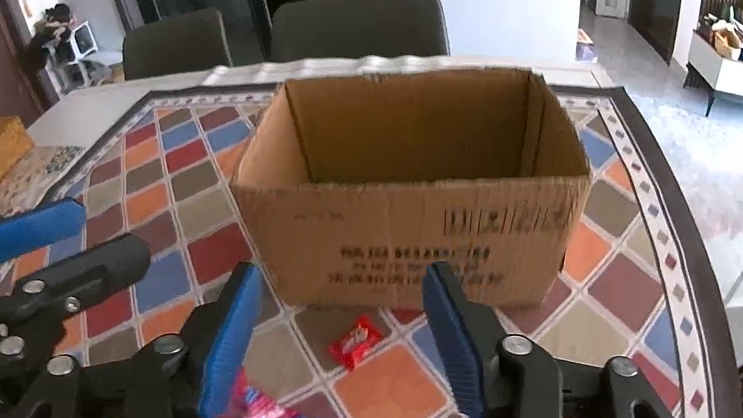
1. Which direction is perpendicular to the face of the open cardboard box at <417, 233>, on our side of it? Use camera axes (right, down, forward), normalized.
(-0.10, 0.73, -0.67)
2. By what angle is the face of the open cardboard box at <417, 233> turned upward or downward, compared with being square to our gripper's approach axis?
Downward by 27 degrees.
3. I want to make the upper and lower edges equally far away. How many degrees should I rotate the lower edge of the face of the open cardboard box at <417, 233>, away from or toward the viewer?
Turn it toward the viewer by 51 degrees.
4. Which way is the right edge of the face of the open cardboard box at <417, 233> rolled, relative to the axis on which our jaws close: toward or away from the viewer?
Toward the viewer.
